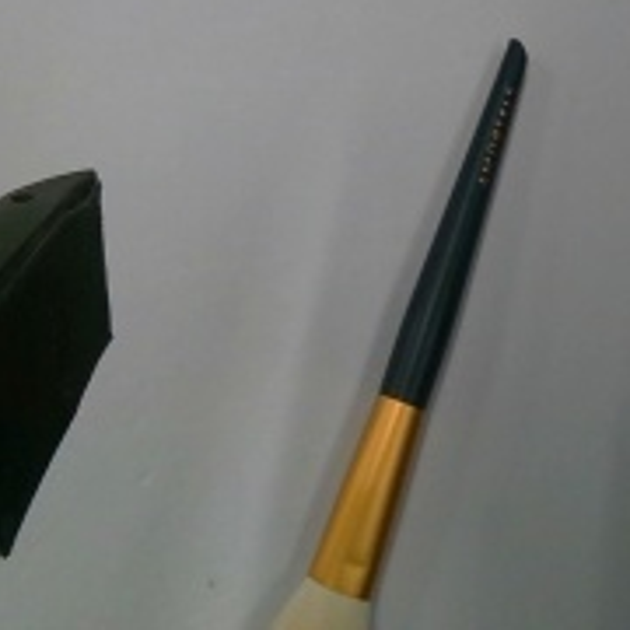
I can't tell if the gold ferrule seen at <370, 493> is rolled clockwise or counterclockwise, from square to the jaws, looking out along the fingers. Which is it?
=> Clockwise.
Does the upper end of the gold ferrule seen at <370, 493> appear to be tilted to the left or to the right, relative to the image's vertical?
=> To the right.
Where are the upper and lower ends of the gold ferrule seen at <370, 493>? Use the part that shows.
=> <402, 403> and <336, 590>
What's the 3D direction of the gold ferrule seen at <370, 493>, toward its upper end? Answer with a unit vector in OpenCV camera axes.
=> (0.35, -0.94, 0.02)
